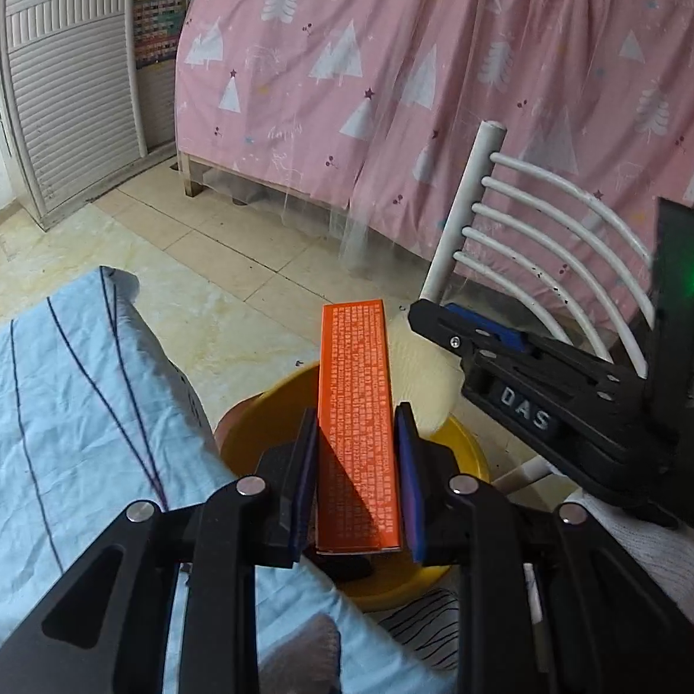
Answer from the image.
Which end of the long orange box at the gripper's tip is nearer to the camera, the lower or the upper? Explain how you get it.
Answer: Ends: upper (352, 300); lower (360, 554)
Axis, lower to upper (right, down, forward): (-0.01, -0.80, 0.59)
Result: lower
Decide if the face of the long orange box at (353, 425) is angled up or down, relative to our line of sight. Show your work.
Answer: Normal (right, down, forward): (-0.14, -0.59, -0.80)
Result: up
